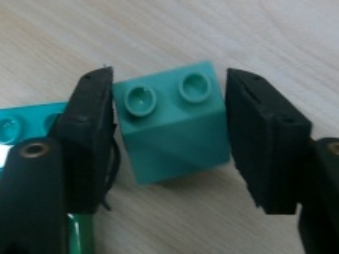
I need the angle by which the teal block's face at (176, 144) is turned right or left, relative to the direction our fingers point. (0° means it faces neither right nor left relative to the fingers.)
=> 9 degrees right
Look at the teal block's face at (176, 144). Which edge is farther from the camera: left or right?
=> the right edge
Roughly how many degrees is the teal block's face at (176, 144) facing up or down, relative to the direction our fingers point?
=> 3 degrees down
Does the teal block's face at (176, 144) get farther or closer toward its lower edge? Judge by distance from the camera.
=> farther
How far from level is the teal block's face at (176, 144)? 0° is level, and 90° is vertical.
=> 37 degrees
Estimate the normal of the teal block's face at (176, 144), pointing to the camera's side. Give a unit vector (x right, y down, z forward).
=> (0.24, 0.49, -0.84)
